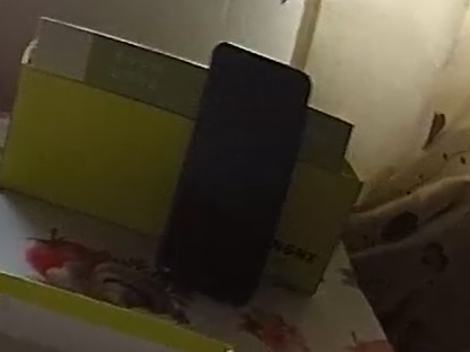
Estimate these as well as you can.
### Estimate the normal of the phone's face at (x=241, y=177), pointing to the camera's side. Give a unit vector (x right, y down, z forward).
(0.19, 0.02, -0.98)

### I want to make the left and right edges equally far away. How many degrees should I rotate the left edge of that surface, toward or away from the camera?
Turn it 11 degrees away from the camera

